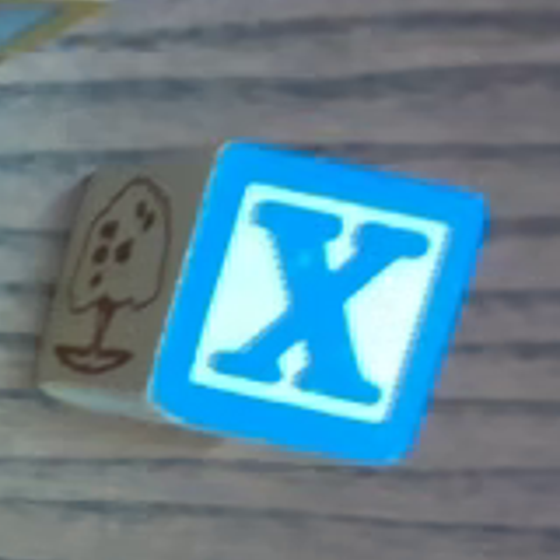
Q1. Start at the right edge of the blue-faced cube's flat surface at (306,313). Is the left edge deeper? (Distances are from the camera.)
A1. no

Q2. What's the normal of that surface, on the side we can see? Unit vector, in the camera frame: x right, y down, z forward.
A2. x=0.52, y=-0.02, z=-0.85

